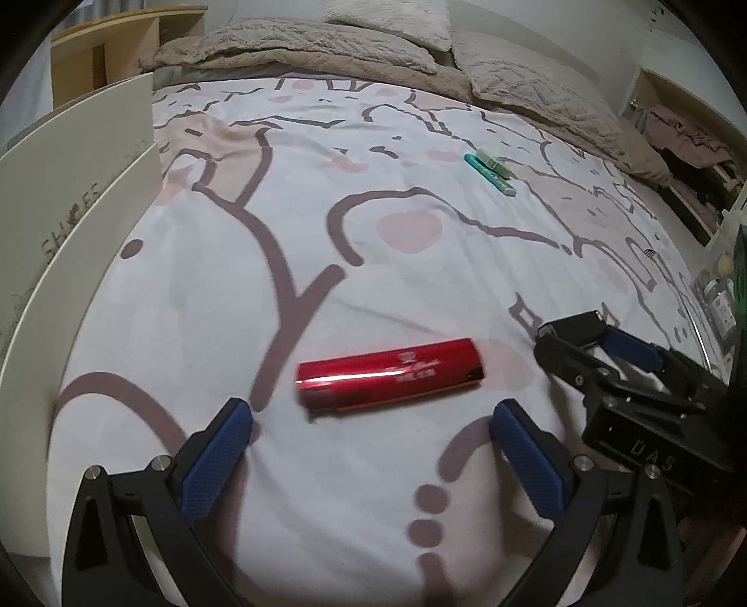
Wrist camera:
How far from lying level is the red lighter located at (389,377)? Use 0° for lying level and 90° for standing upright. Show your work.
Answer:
Ends: left (297,393); right (480,356)
Axis, right to left (right, down, forward): (-0.96, 0.12, -0.25)
Up: (0.15, -0.61, -0.78)
Result: 1 degree
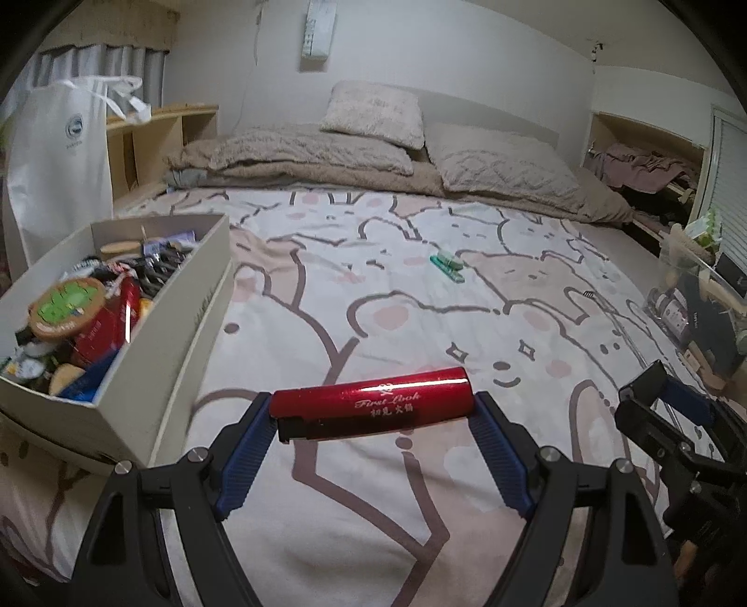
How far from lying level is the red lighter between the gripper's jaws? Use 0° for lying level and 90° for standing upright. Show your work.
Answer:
Ends: right (472,390); left (270,418)
Axis, left to right (right, down, forward): (0.99, -0.13, 0.07)
Up: (0.08, -0.81, -0.58)
Result: 8 degrees
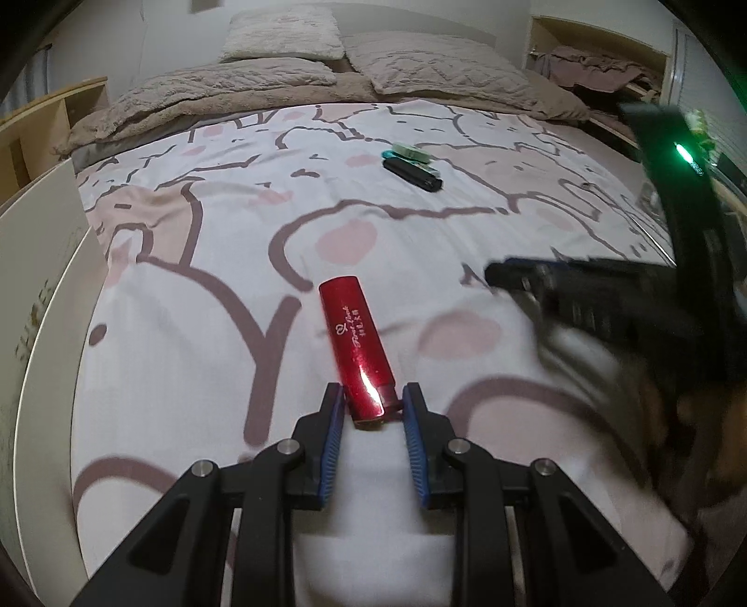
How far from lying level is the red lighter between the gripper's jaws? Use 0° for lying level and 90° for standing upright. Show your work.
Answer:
Ends: upper (338,277); lower (380,422)
Axis, lower to upper (right, down, forward): (-0.27, -0.75, 0.61)
Up: (0.04, -0.67, -0.74)
Result: 2 degrees
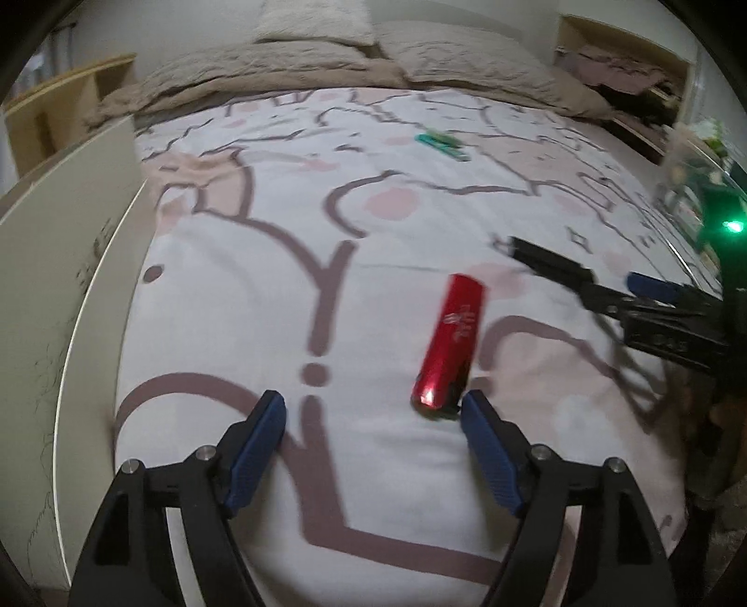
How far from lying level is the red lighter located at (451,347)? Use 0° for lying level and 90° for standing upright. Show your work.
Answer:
Ends: upper (467,275); lower (431,417)
Axis, lower to upper (right, down, forward): (0.35, -0.76, 0.55)
Up: (0.04, -0.64, -0.77)
Result: 4 degrees
